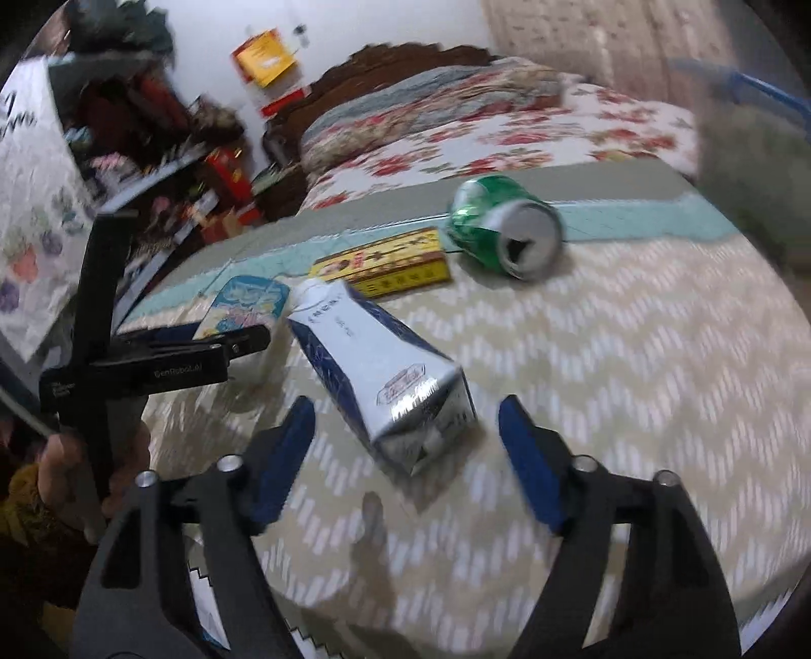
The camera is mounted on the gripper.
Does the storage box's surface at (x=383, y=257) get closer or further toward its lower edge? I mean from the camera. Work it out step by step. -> Normal (right, down, forward): x=-0.29, y=-0.68, z=-0.67
Result: closer
